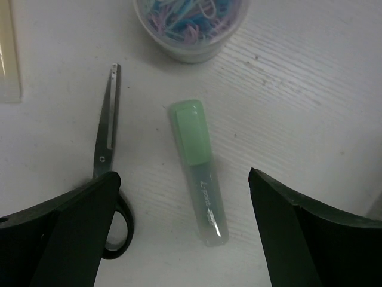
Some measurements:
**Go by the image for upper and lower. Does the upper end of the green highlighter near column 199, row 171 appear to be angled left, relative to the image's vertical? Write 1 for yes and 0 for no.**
1

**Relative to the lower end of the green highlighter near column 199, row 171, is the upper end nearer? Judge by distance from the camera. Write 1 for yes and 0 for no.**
1

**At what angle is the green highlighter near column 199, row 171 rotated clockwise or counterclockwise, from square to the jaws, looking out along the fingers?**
13° counterclockwise

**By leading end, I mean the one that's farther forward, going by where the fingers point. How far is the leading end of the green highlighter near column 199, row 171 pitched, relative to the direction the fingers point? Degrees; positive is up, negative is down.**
59

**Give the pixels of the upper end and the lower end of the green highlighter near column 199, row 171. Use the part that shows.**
column 184, row 101 and column 216, row 245

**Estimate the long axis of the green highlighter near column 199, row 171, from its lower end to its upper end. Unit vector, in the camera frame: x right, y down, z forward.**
[-0.21, -0.93, -0.31]

